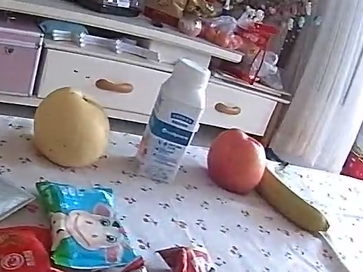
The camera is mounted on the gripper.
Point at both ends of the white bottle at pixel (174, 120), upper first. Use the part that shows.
(194, 61) and (151, 179)
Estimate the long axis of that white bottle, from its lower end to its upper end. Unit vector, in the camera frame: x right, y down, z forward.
(0.37, -0.89, -0.25)
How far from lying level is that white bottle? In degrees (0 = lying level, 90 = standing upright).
85 degrees
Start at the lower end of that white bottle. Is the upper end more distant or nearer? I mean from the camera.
Nearer
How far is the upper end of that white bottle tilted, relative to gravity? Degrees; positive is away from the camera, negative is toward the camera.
5
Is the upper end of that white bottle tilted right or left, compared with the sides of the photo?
Right
